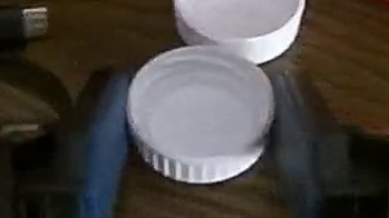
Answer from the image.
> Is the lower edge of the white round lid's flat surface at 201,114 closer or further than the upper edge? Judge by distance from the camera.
closer
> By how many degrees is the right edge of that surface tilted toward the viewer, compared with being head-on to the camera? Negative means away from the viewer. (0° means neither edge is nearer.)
0
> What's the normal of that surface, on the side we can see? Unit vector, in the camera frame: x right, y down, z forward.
[0.00, -0.50, -0.86]
